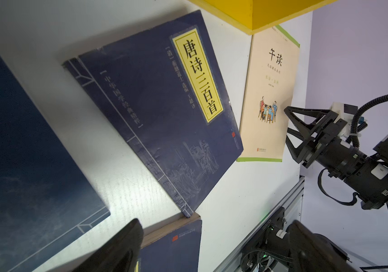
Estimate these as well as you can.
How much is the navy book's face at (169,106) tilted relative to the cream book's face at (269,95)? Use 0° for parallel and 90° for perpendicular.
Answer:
3°
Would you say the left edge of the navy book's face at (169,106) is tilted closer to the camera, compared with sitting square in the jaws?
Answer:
Yes
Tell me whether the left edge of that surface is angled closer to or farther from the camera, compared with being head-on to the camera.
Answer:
Closer
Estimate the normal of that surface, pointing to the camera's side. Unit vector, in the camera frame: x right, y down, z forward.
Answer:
x=0.57, y=0.15, z=-0.81
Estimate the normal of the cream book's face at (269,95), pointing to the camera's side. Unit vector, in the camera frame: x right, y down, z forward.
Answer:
x=0.59, y=0.11, z=-0.80
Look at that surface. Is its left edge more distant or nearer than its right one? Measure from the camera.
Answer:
Nearer
